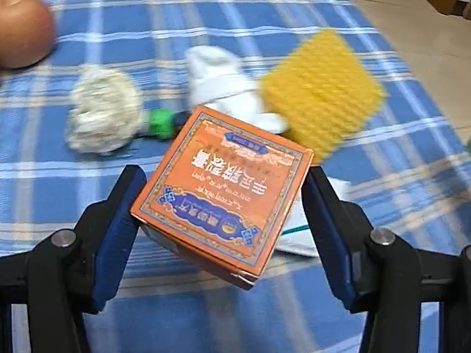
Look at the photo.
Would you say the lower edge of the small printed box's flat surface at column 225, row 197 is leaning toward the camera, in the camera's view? Yep
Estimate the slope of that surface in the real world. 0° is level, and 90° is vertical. 9 degrees
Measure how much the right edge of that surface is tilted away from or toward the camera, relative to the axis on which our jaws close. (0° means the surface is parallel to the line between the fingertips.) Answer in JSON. {"direction": "away", "degrees": 2}
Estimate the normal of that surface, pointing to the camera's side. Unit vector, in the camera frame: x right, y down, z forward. x=0.07, y=-0.39, z=-0.92
